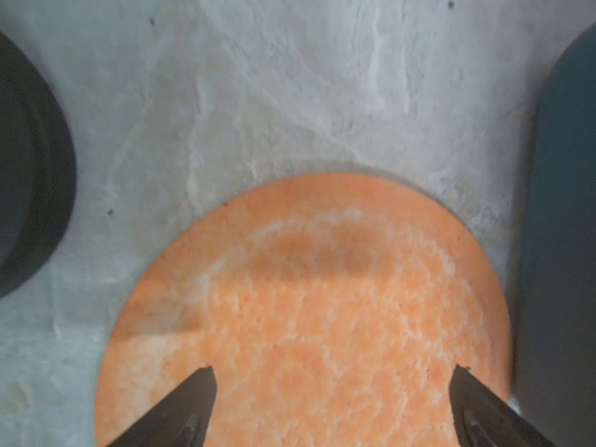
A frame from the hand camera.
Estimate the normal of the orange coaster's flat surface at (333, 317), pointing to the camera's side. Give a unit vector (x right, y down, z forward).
x=0.08, y=0.10, z=-0.99
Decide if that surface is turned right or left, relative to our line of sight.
right
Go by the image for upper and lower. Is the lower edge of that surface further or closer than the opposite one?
further
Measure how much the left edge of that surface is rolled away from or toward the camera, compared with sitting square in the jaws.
13 degrees toward
